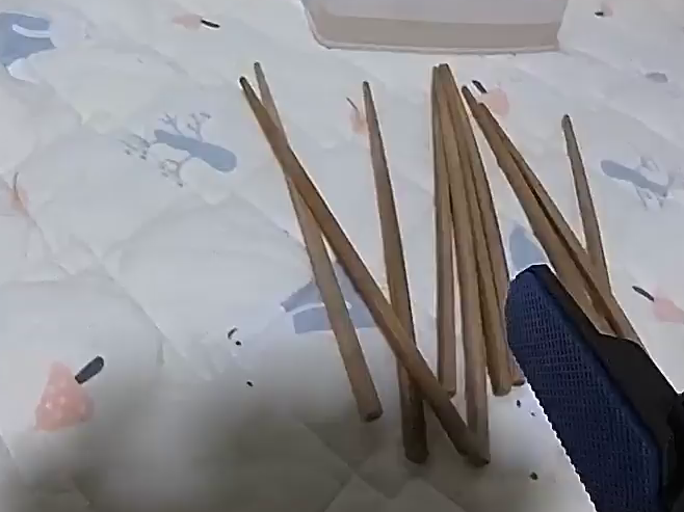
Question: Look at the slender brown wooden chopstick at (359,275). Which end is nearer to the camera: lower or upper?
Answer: lower

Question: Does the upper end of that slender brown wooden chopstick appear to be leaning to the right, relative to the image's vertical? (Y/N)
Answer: N

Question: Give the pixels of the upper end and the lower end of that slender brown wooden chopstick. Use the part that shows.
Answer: (238,81) and (479,467)

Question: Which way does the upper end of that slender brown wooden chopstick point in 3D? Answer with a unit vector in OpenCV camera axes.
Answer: [-0.44, -0.72, 0.54]

